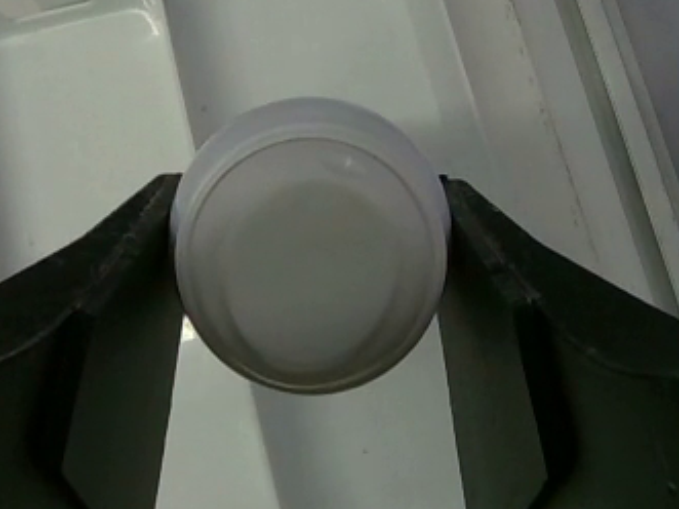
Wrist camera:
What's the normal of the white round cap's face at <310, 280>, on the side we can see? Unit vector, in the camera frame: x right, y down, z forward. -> (0.02, 0.32, -0.95)
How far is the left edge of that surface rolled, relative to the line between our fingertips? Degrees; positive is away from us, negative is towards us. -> 0
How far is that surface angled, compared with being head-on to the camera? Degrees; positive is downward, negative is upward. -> 20
